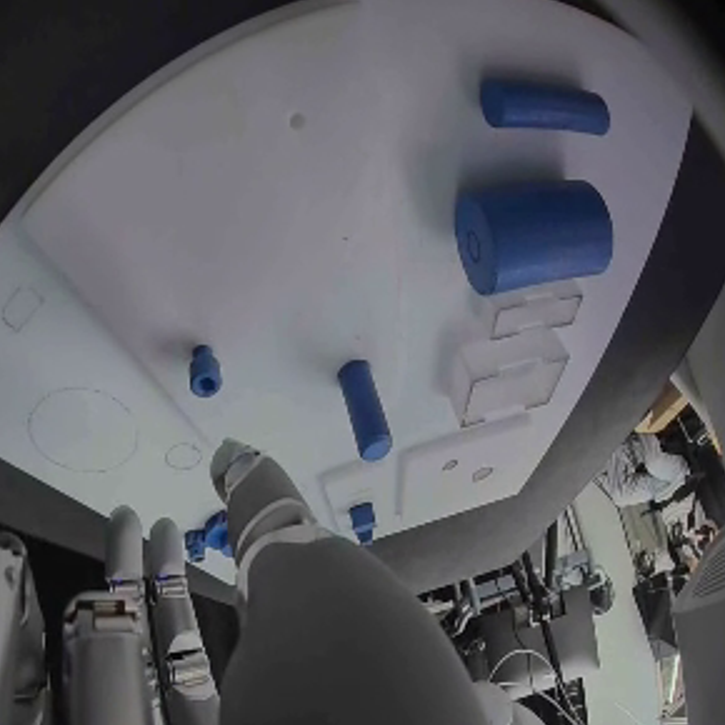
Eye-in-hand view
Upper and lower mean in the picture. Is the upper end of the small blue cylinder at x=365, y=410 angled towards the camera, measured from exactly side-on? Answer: no
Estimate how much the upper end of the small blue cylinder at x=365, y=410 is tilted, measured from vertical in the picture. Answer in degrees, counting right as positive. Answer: -17
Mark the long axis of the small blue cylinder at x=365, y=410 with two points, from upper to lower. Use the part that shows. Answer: x=349, y=362 and x=379, y=459
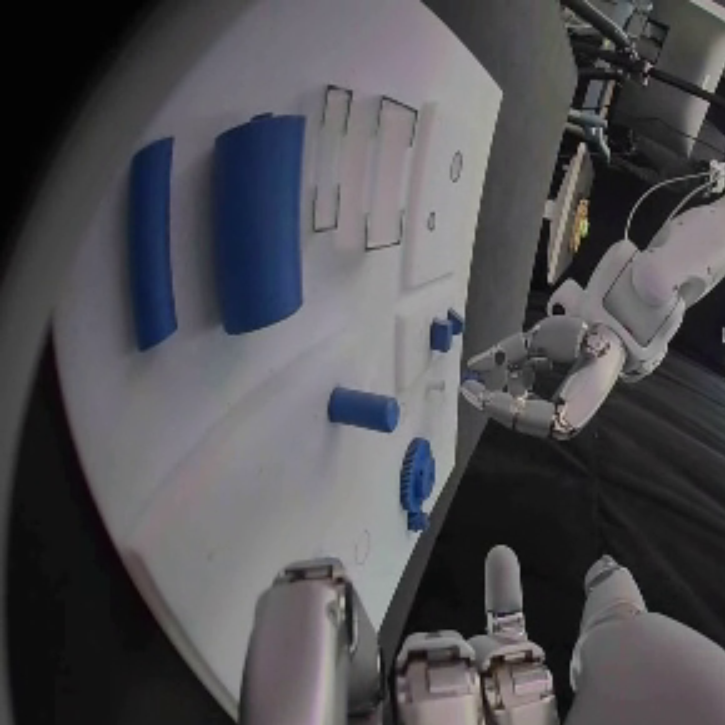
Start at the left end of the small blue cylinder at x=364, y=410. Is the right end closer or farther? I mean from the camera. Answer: closer
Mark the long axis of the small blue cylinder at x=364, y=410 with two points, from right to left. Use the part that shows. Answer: x=399, y=418 and x=328, y=402
